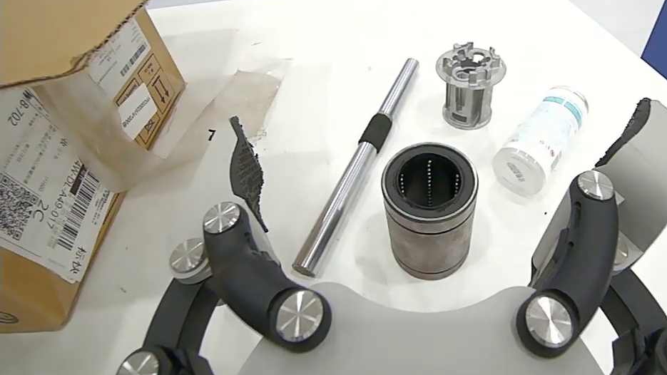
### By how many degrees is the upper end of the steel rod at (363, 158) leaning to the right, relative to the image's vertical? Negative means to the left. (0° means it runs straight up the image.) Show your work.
Ends: upper (415, 59); lower (302, 275)
Result: 28

